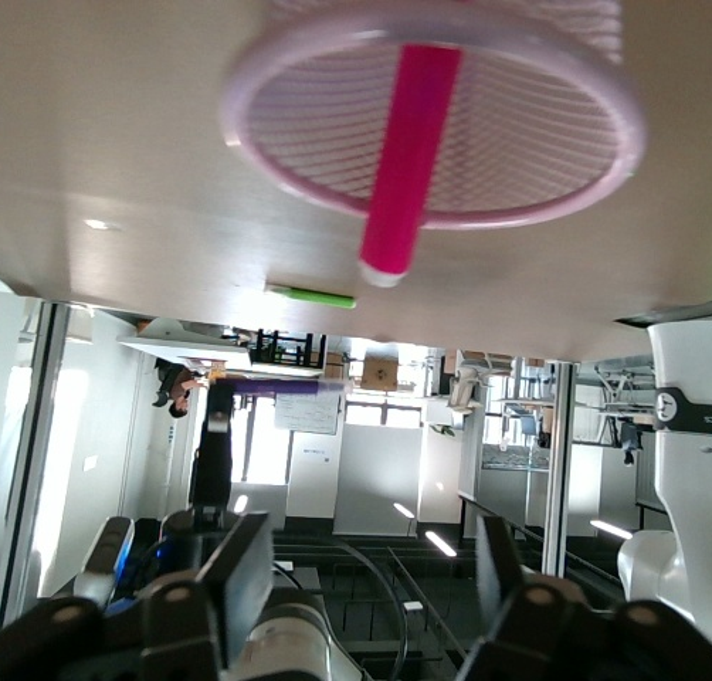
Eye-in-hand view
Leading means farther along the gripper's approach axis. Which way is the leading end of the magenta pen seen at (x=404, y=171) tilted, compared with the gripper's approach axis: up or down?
down

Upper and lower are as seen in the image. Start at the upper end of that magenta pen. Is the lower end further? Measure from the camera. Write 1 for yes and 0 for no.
1

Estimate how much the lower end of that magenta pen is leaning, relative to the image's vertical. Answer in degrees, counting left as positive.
13

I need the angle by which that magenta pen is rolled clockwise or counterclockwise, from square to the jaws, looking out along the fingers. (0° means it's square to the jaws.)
15° clockwise

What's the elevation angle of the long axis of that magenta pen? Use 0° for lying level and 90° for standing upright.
53°

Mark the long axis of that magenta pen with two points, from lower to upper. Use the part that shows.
(x=378, y=286) and (x=434, y=42)

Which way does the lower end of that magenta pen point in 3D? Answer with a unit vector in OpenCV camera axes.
x=-0.18, y=0.85, z=0.50

